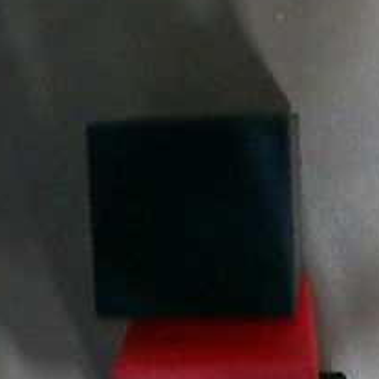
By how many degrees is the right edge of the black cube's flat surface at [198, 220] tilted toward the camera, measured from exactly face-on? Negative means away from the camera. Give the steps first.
Normal (right, down, forward): (-0.14, 0.15, -0.98)
Result: 8

